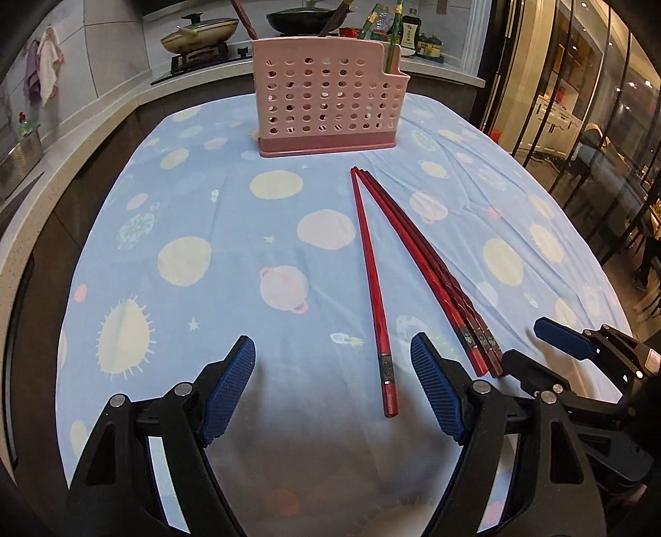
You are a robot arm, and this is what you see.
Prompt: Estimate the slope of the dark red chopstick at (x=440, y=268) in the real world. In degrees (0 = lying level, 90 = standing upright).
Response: 0°.

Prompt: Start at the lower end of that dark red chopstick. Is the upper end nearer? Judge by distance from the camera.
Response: No.

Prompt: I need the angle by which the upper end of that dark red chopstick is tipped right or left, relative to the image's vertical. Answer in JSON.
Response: {"direction": "left", "degrees": 34}

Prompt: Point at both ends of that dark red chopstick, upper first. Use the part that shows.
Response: (x=363, y=169) and (x=503, y=374)

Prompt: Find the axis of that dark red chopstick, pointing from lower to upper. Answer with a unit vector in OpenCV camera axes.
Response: (-0.36, -0.77, 0.53)

